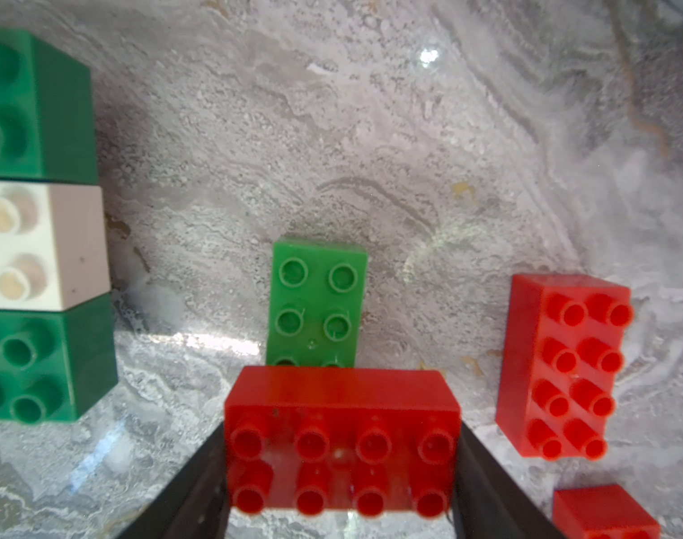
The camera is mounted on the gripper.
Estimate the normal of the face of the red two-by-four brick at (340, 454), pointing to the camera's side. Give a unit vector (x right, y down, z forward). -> x=0.00, y=0.17, z=-0.99
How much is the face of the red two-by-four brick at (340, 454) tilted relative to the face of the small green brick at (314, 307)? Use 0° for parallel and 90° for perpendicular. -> 3°.
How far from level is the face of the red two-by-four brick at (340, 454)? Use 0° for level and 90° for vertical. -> 3°.
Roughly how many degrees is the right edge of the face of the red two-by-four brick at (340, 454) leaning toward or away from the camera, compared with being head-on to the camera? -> 0°.
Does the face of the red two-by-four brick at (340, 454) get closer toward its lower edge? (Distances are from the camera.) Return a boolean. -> False
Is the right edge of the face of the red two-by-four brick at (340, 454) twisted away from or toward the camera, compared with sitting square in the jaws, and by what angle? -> 0°.
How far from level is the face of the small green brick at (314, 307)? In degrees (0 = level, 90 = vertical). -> 1°.
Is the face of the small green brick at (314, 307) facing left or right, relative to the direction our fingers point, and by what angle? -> 3° right.
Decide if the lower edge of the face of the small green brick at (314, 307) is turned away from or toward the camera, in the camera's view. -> Away.
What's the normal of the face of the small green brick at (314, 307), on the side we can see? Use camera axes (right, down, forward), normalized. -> x=0.05, y=0.20, z=-0.98
